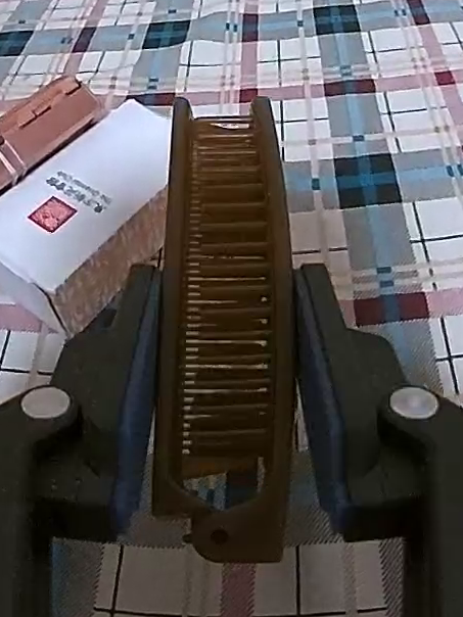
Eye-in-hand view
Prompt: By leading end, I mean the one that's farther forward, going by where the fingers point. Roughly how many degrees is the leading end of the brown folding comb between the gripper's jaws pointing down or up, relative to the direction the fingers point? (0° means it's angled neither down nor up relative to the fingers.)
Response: up by 33°

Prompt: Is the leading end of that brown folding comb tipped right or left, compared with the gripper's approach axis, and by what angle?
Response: 0°

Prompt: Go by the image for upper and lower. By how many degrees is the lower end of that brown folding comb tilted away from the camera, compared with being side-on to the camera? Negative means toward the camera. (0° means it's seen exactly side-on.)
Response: -27

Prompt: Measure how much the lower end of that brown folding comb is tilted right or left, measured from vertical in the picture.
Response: 0°

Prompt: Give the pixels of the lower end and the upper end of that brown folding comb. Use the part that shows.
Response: (230,563) and (226,99)

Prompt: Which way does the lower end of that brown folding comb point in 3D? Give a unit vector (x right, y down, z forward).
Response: (0.01, 0.90, -0.43)

